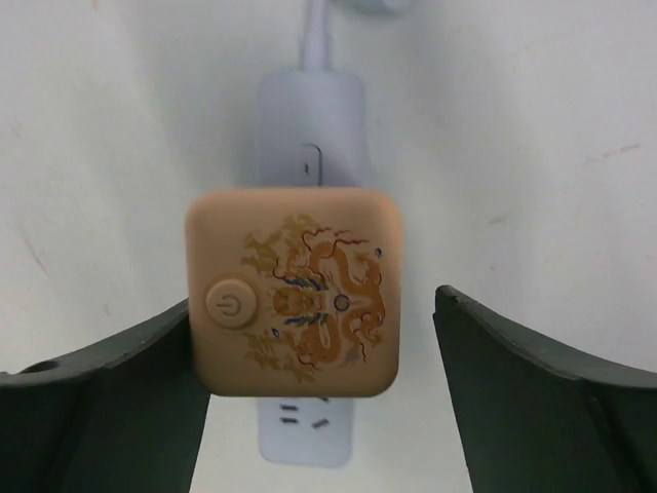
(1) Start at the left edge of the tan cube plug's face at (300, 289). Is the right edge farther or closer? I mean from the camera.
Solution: closer
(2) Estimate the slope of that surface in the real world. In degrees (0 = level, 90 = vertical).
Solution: 6°
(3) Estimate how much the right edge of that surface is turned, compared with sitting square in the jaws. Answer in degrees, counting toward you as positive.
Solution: 3
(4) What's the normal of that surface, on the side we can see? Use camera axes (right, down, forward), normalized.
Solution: [-0.07, 0.05, -1.00]
